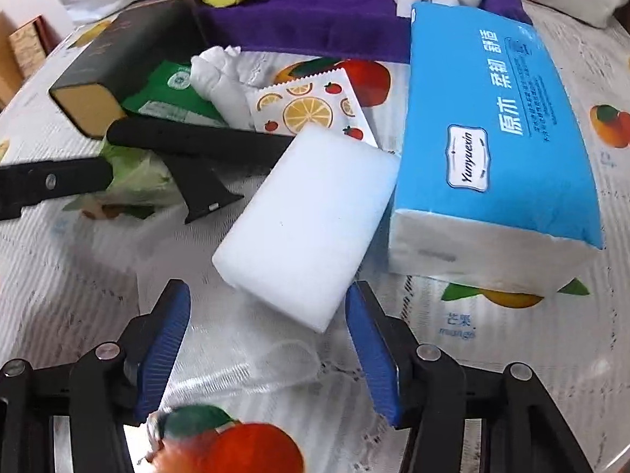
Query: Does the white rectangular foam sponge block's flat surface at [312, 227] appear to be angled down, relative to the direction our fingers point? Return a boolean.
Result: False
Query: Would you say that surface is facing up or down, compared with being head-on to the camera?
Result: Up.
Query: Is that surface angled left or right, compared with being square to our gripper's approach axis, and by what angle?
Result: 11 degrees left.
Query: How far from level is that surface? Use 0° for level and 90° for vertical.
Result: 6 degrees.
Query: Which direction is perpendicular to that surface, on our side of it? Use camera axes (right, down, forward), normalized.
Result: (-0.01, -0.38, -0.93)
